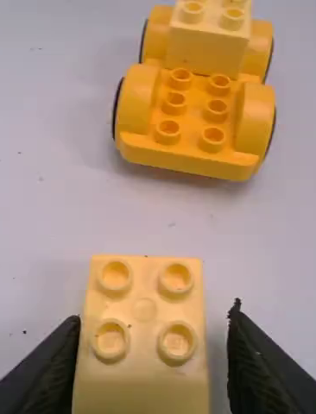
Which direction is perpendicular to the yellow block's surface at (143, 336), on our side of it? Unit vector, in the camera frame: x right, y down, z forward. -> (0.06, -0.51, -0.86)
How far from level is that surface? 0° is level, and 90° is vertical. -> 3°
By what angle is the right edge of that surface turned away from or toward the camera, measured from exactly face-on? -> 1° away from the camera
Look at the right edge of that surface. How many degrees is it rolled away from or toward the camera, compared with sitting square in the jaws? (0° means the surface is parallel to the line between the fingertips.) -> 3° away from the camera
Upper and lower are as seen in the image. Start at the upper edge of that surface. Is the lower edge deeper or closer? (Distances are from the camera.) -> Closer
